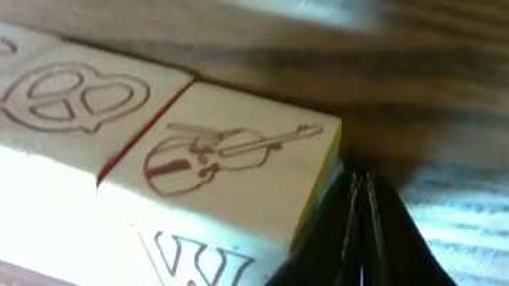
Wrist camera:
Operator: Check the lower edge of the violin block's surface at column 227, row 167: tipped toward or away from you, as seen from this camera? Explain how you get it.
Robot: Normal (right, down, forward): x=0.02, y=-0.70, z=-0.72
Result: Toward me.
